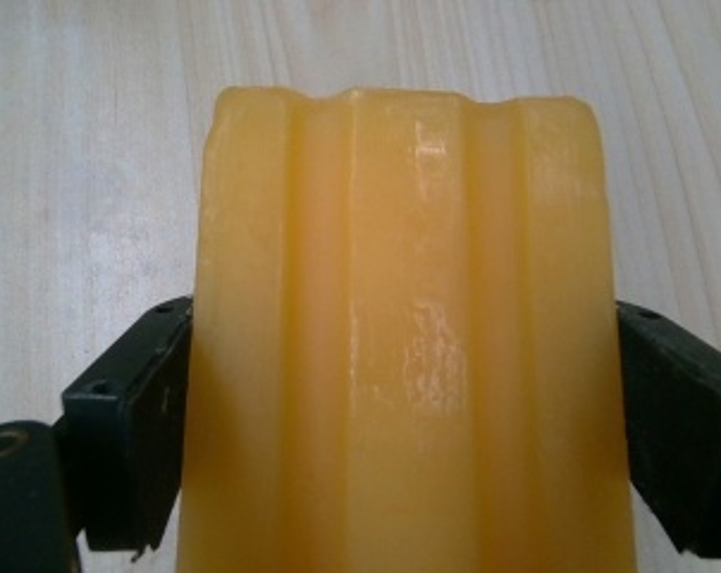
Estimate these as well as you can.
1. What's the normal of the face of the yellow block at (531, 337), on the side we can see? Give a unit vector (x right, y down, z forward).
(0.00, -0.16, -0.99)
